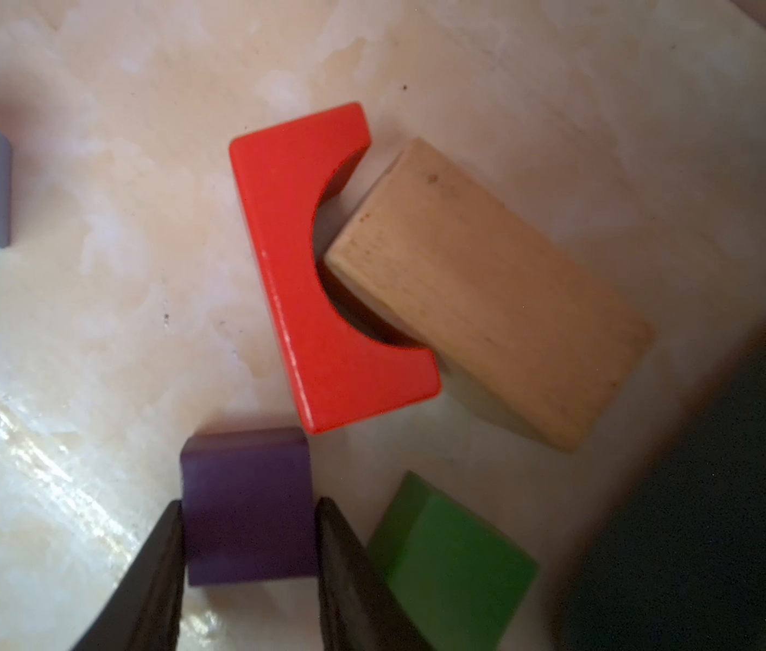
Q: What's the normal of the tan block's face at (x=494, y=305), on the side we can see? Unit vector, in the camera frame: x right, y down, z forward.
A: x=0.35, y=-0.01, z=-0.94
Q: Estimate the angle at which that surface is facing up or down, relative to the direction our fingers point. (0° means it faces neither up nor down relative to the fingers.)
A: 29 degrees up.
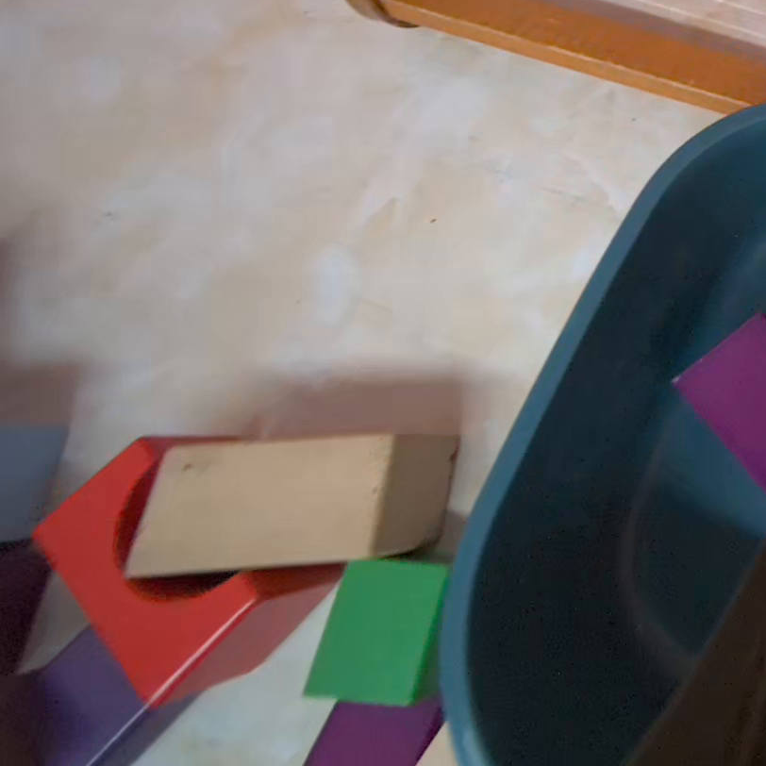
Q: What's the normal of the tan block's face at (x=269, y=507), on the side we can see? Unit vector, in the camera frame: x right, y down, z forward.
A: x=-0.55, y=-0.11, z=-0.82
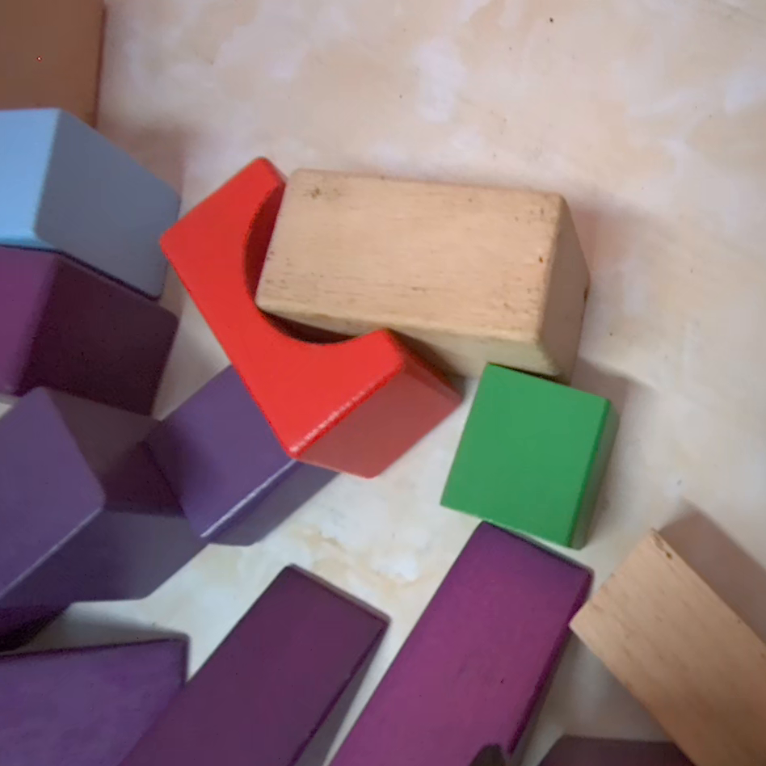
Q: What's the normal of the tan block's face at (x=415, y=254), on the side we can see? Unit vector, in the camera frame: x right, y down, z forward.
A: x=-0.48, y=-0.28, z=-0.83
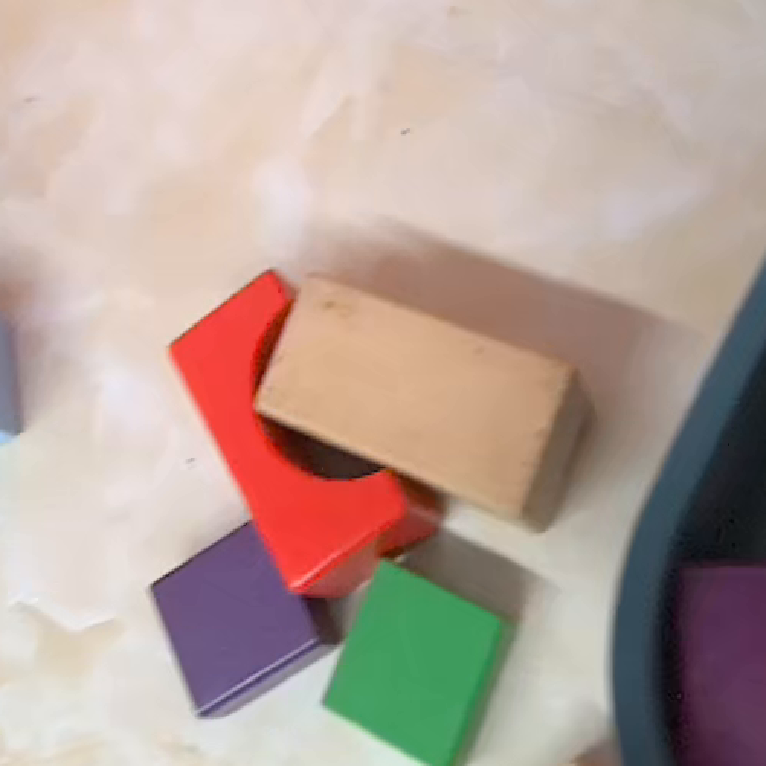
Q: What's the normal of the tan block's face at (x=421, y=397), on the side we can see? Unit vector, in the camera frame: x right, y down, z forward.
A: x=-0.26, y=-0.26, z=-0.93
